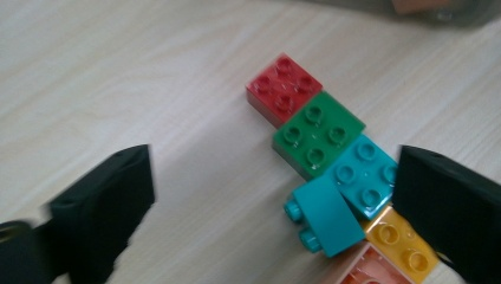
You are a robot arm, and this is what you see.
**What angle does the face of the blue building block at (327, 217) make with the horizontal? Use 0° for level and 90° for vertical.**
1°

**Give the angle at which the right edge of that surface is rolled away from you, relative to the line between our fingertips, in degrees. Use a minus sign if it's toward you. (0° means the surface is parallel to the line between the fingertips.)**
-4

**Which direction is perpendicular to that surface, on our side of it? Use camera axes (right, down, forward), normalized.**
[-0.08, -0.27, -0.96]

